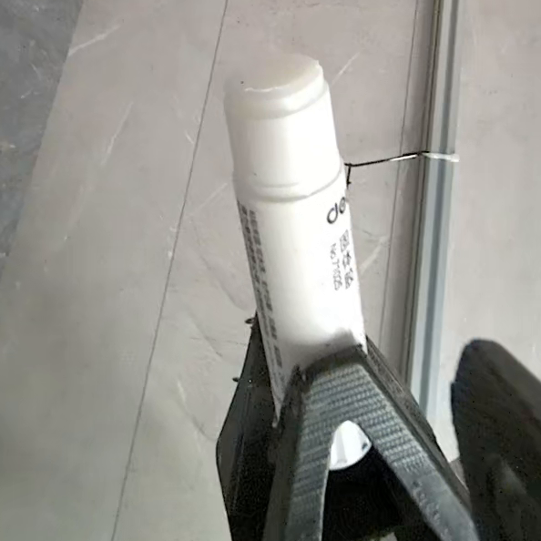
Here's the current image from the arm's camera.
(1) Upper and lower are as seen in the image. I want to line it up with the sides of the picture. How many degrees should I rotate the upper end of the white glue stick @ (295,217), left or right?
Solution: Turn it 8 degrees right.
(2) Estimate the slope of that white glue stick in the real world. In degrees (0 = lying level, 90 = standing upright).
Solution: 19 degrees.
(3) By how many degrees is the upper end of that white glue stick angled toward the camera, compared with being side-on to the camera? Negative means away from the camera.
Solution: 35
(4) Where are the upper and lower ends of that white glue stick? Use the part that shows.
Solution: (272,56) and (322,403)
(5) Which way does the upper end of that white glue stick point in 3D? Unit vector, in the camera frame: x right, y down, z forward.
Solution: (-0.13, -0.80, -0.59)
